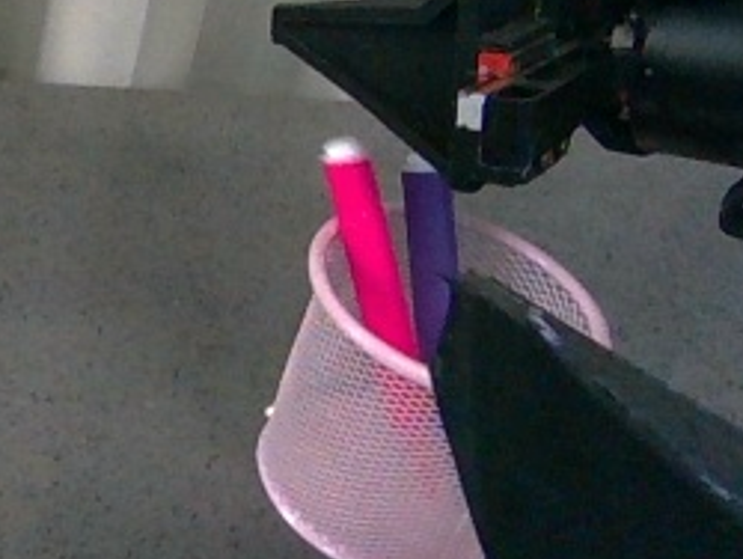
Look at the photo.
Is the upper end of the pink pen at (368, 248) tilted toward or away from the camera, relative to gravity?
away
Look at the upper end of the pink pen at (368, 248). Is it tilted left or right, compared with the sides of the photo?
left
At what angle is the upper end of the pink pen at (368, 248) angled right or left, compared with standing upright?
left by 31 degrees
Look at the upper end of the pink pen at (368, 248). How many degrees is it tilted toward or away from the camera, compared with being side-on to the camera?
toward by 17 degrees
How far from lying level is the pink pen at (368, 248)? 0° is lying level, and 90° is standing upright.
57 degrees
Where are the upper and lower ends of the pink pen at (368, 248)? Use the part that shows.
(339, 139) and (398, 361)
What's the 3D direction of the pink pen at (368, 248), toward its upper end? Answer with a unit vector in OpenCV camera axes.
x=-0.20, y=-0.93, z=-0.31
